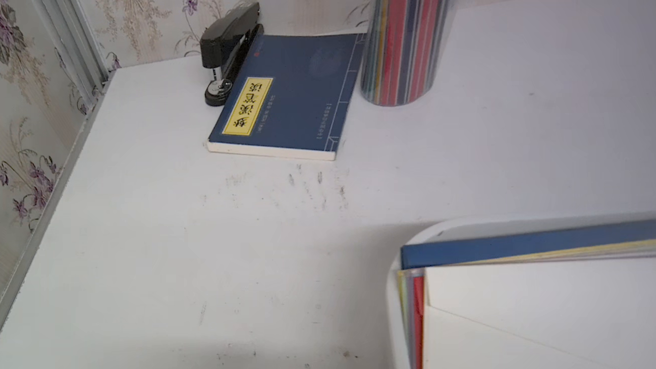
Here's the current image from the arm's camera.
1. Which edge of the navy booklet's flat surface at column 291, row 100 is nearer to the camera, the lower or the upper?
Lower.
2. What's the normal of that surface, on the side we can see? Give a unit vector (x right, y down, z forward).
[0.05, -0.71, -0.70]
